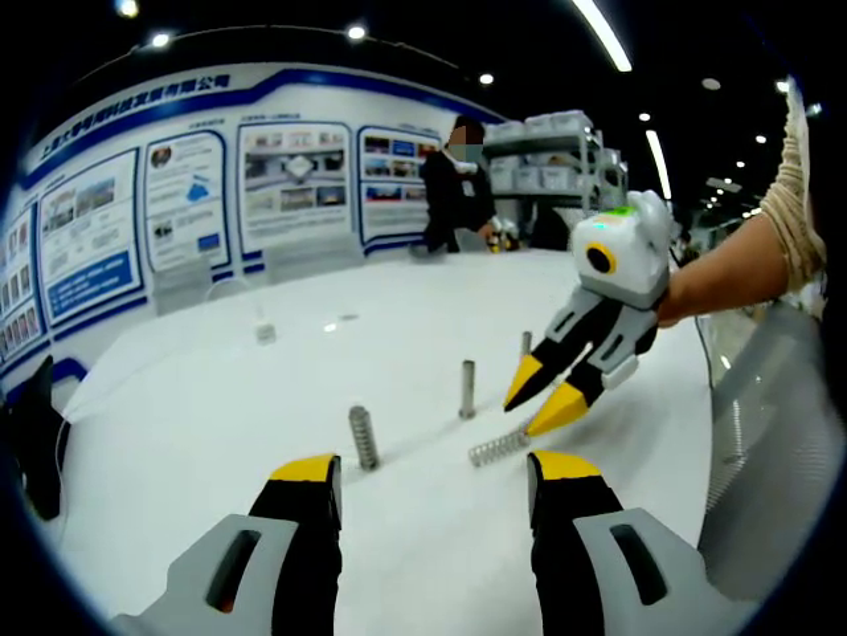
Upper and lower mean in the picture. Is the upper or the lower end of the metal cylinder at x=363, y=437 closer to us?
upper
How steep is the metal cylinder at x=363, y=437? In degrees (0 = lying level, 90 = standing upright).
90 degrees
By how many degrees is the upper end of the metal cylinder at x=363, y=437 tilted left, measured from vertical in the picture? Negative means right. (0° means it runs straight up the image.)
13
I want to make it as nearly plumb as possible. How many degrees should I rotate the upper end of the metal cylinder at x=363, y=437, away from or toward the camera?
0 degrees
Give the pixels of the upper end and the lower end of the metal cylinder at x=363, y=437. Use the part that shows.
x=356, y=405 and x=371, y=469
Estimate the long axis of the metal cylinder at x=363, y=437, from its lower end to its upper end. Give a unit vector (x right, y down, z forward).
[-0.04, -0.94, -0.33]
